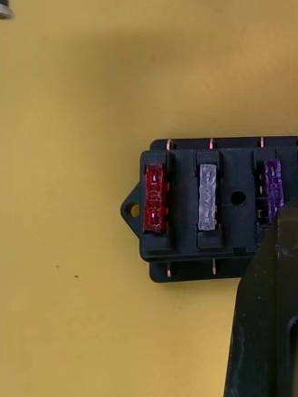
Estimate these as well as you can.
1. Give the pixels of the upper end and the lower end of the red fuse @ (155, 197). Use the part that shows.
(156, 163) and (155, 232)
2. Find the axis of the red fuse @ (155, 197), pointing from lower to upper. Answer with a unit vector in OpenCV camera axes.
x=0.02, y=-0.99, z=0.15
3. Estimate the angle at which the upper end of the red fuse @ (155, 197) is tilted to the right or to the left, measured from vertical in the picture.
1° right.
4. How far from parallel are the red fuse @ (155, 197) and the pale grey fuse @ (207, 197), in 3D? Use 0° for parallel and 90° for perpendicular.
2°.
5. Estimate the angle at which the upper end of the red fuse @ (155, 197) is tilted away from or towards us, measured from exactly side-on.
9° away.
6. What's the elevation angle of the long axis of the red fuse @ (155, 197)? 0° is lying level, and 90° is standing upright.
2°.
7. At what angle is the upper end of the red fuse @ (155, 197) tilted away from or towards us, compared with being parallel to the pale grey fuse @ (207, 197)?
1° towards.
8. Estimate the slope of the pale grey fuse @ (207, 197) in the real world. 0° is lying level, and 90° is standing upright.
3°.
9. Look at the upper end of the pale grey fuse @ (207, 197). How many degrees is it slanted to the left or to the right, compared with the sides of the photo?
2° right.
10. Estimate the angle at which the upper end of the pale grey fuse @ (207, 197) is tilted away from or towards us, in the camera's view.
10° away.
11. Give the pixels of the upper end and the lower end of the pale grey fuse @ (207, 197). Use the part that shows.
(208, 164) and (206, 230)
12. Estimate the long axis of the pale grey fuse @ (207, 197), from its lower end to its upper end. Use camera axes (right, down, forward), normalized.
x=0.05, y=-0.98, z=0.17
